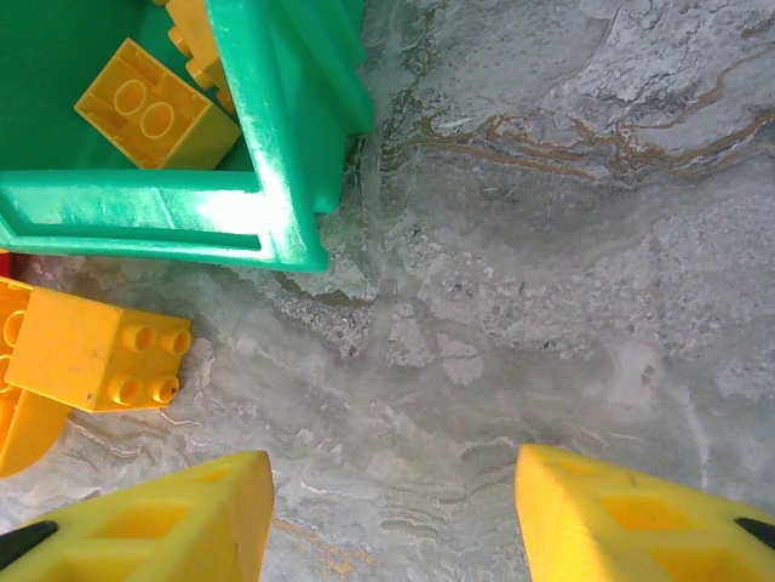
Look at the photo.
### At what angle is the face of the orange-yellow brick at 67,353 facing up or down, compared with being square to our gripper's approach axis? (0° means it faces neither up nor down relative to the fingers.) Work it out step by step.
Normal (right, down, forward): (-0.26, -0.17, -0.95)
Fingers: (0.00, -0.42, 0.91)
Result: up by 36°

